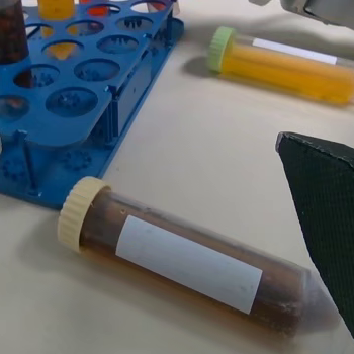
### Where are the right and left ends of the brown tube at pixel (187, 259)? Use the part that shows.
(338, 324) and (63, 206)

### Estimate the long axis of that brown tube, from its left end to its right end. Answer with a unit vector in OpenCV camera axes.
x=0.93, y=0.32, z=-0.17

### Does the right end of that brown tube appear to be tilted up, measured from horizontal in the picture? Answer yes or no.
no

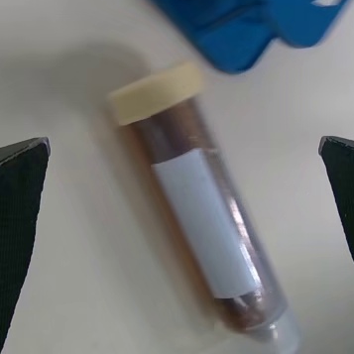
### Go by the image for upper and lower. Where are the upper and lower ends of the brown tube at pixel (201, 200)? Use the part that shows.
(143, 78) and (268, 343)

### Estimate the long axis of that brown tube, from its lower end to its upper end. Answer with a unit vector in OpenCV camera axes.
x=-0.41, y=-0.87, z=-0.27

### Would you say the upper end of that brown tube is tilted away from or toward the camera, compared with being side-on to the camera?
toward the camera

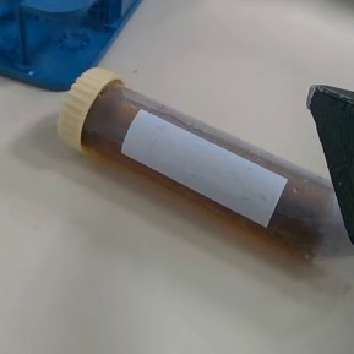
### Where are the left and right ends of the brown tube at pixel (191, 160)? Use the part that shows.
(68, 96) and (332, 233)

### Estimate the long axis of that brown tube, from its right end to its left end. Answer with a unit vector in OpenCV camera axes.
x=-0.87, y=-0.46, z=0.19

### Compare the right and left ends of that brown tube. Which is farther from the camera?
the left end

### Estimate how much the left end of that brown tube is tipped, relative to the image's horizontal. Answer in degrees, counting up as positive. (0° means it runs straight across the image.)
28

